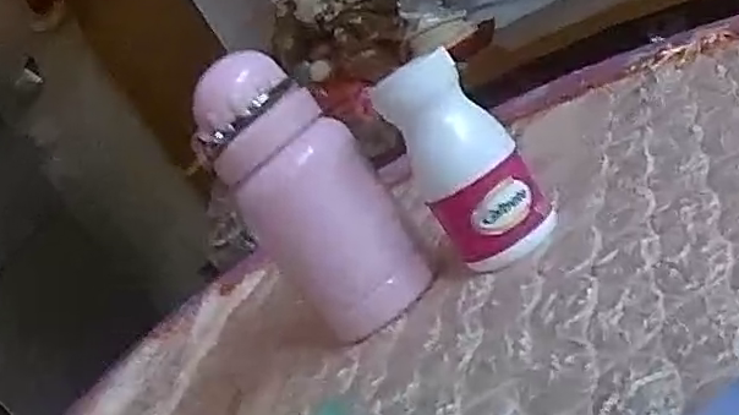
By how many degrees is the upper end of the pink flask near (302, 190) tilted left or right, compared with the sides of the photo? Left by 35°.
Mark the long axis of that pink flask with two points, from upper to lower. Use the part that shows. (215, 62) and (395, 317)
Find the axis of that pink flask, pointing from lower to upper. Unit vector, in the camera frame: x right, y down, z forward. x=-0.58, y=-0.80, z=-0.14
